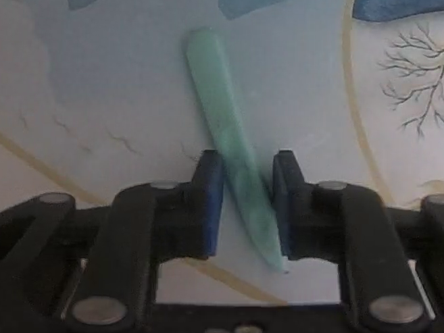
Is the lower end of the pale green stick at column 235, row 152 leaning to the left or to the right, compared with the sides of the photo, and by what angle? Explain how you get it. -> Ends: lower column 275, row 273; upper column 196, row 29
Result: to the right by 18°
